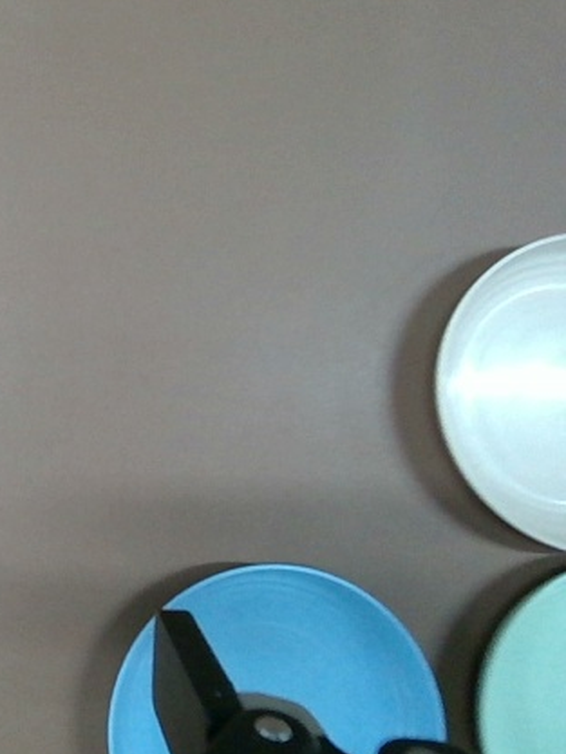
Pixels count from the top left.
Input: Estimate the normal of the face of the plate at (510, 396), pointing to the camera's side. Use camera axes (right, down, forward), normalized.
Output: x=0.42, y=-0.08, z=-0.91
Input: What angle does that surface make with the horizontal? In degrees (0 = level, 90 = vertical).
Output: 2°
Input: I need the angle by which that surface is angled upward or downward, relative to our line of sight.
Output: 4° upward
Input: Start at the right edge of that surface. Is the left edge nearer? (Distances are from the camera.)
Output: yep
